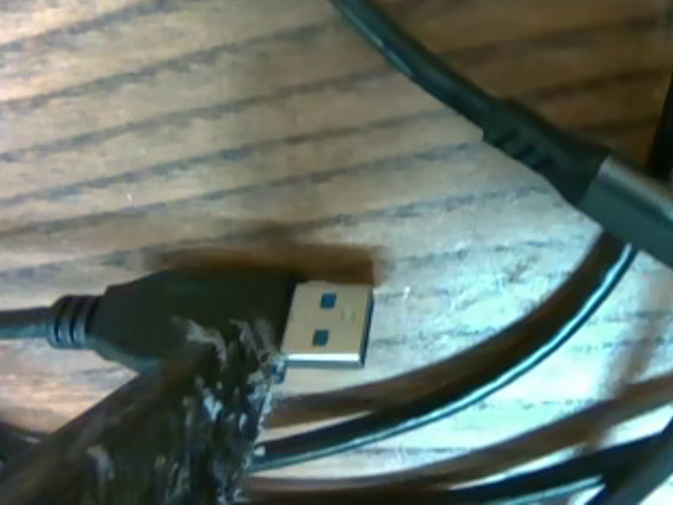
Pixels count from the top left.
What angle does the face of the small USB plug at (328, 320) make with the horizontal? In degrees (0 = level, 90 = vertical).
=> 54 deg.
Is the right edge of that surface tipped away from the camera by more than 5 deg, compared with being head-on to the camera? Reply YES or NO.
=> NO
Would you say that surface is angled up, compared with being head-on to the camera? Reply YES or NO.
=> YES
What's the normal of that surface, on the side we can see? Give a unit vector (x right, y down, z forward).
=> [-0.22, -0.45, -0.86]
